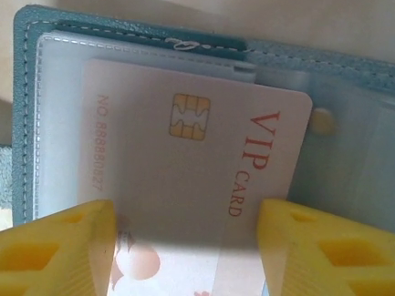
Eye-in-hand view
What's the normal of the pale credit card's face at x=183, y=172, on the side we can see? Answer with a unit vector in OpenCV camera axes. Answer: [-0.11, 0.44, -0.89]
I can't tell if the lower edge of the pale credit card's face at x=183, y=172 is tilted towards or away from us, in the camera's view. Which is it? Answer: away
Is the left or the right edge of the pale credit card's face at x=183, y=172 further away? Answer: left
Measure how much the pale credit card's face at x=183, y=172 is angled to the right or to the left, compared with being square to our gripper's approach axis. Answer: left by 8 degrees
